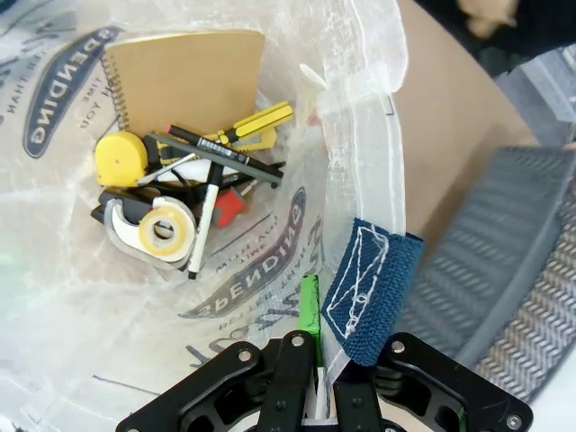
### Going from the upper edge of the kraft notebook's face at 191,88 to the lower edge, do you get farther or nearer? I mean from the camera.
farther

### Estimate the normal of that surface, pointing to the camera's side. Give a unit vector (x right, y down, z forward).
[0.12, 0.78, -0.62]

